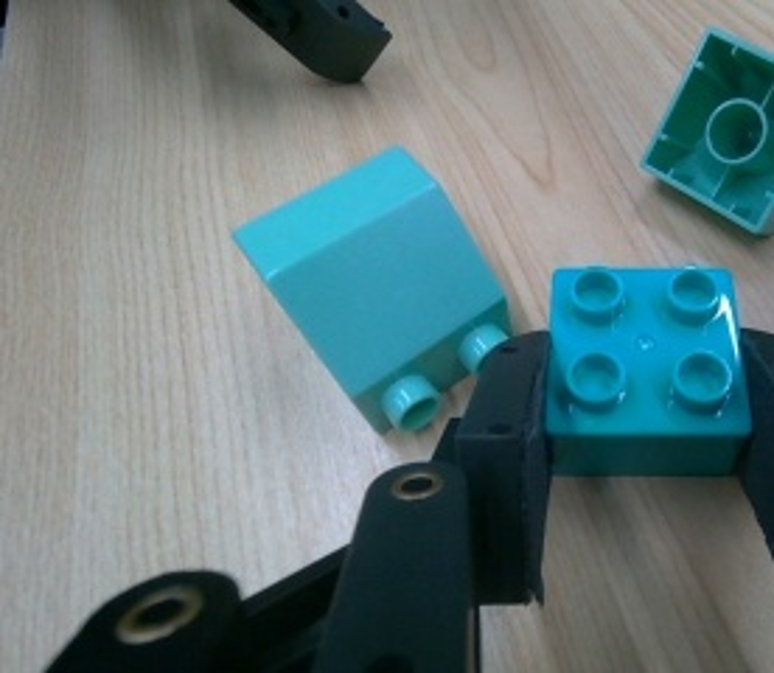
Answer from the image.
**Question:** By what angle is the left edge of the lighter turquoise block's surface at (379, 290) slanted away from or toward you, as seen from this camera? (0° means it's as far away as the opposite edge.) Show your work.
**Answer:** Normal (right, down, forward): [0.10, 0.13, -0.99]
Result: Toward by 5°.

